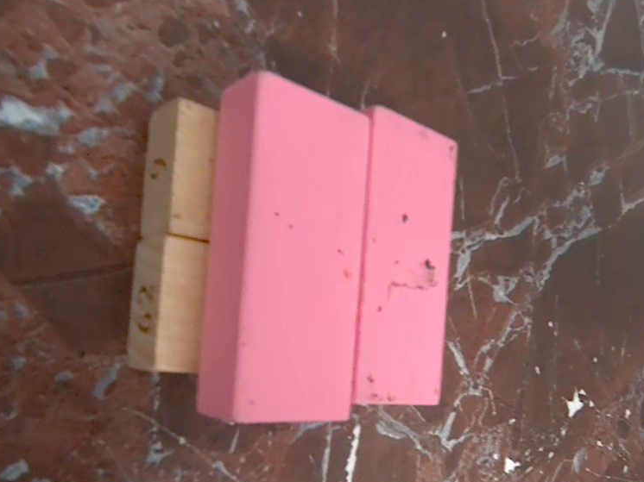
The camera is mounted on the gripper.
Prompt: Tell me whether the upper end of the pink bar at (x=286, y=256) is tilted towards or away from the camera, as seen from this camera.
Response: Away from the camera

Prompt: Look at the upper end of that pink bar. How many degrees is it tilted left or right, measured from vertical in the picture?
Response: Right by 5 degrees

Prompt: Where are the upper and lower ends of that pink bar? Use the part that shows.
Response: (x=302, y=76) and (x=271, y=424)

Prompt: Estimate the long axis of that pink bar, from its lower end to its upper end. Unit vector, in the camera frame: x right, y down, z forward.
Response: [0.09, -0.98, 0.18]

